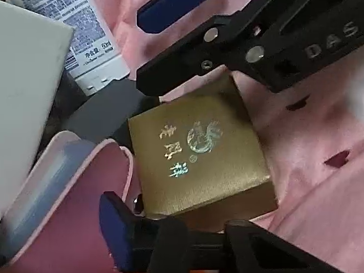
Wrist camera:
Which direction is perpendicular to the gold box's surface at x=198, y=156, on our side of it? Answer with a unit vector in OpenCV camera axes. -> x=-0.25, y=-0.38, z=-0.89
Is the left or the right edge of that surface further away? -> Left
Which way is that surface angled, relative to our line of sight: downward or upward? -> Up
